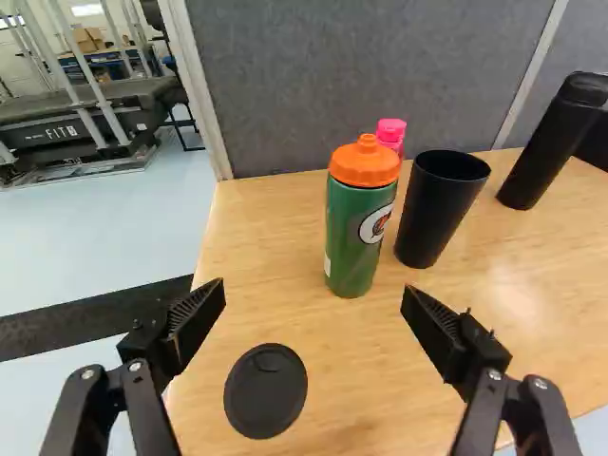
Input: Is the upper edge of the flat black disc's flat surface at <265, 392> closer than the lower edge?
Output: No.
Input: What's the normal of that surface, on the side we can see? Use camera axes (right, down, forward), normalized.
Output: x=-0.05, y=-0.76, z=-0.64
